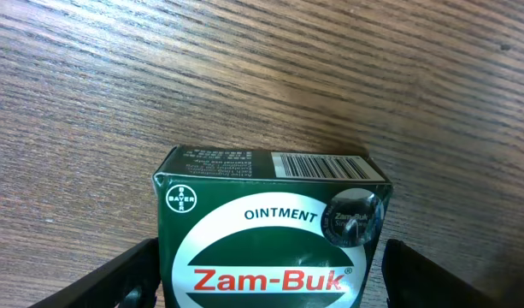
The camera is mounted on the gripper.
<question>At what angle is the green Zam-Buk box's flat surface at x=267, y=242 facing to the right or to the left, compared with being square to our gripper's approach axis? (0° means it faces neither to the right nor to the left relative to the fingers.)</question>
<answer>3° to the right</answer>
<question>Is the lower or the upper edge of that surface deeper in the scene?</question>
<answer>the lower edge</answer>
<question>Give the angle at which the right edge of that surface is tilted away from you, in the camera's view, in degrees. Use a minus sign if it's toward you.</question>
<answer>2</answer>
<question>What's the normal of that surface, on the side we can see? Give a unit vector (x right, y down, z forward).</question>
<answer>(0.02, 0.27, -0.96)</answer>
